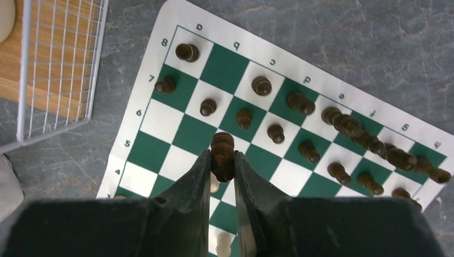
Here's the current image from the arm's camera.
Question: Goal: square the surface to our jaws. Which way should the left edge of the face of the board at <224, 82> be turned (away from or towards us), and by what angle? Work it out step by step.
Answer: Normal (right, down, forward): (-0.04, 0.27, -0.96)
Line between the fingertips: (1.00, -0.01, 0.01)
Result: Turn it towards us by 3 degrees.

